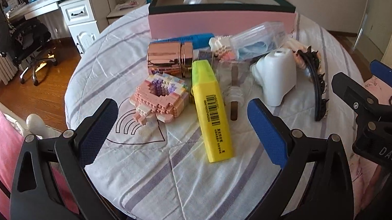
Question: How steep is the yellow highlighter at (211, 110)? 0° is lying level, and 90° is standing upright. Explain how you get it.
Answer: Ends: upper (199, 59); lower (221, 161)
Axis, lower to upper (right, down, forward): x=-0.17, y=-0.94, z=0.29
Up: x=0.02, y=-0.54, z=-0.84
Result: 15°

